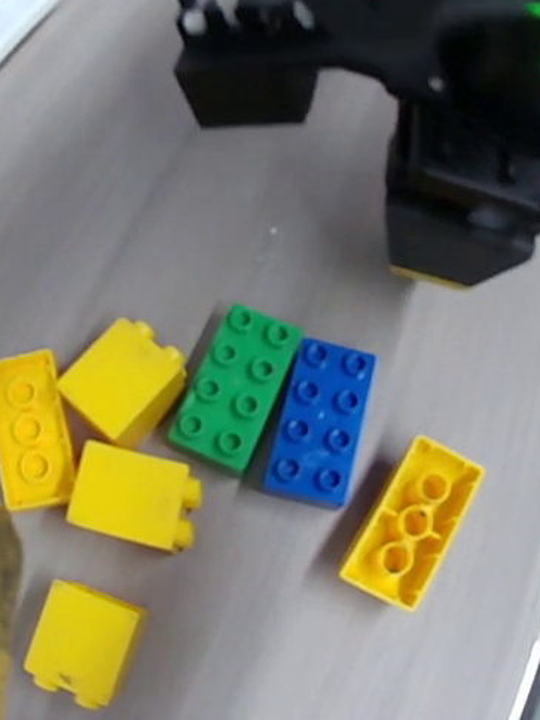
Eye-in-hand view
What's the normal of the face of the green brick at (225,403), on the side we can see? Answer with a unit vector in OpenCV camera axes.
x=0.06, y=-0.37, z=-0.93
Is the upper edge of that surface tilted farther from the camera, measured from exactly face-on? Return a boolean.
true
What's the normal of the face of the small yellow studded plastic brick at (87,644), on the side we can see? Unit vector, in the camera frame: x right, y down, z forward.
x=0.08, y=-0.38, z=-0.92
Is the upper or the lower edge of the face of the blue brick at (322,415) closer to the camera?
the lower edge
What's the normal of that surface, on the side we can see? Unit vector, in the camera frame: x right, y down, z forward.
x=0.05, y=-0.36, z=-0.93
